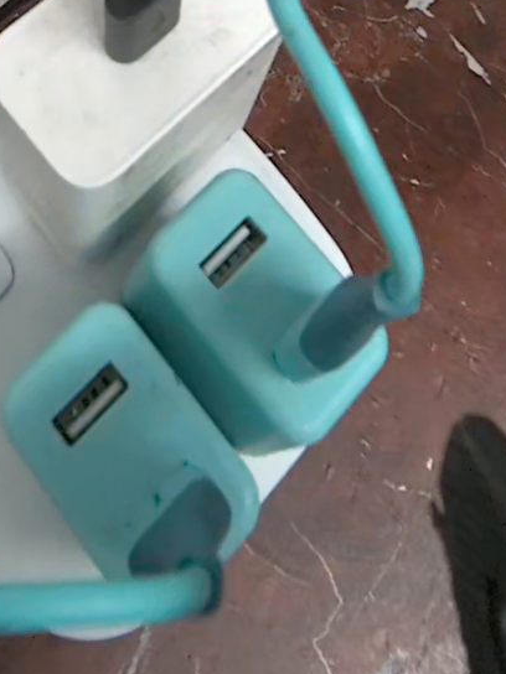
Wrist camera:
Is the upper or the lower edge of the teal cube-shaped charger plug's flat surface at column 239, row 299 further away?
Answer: upper
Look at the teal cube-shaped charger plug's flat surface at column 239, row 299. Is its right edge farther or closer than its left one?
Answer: farther
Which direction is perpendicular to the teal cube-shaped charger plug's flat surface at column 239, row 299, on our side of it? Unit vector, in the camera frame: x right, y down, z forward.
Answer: [0.18, -0.15, -0.97]
